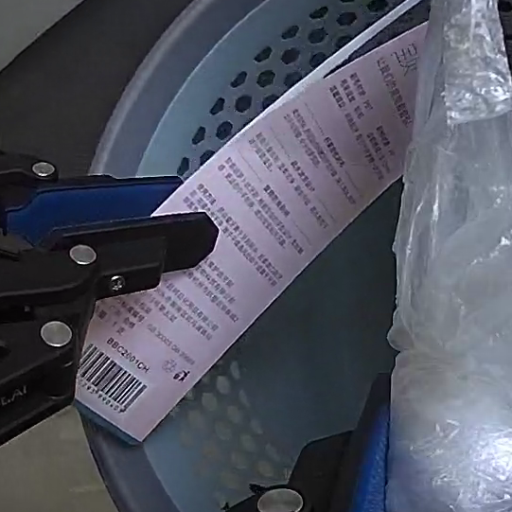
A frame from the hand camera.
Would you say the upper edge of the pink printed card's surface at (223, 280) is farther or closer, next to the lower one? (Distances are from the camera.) closer
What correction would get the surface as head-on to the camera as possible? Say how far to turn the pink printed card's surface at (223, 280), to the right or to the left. turn it 22° to the left
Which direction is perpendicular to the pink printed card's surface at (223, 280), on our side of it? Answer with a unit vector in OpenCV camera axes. x=0.38, y=0.41, z=-0.83
